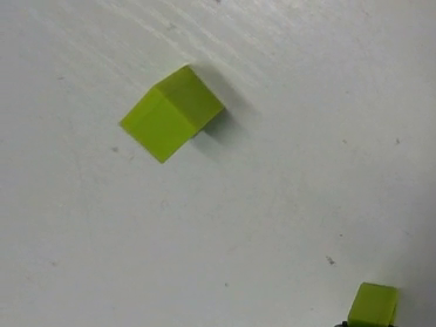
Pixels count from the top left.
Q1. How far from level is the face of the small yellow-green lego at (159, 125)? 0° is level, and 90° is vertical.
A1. 4°.

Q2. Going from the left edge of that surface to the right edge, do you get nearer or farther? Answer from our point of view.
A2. Nearer.

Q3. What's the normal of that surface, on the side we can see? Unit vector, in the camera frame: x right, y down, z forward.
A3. [-0.39, 0.42, -0.82]

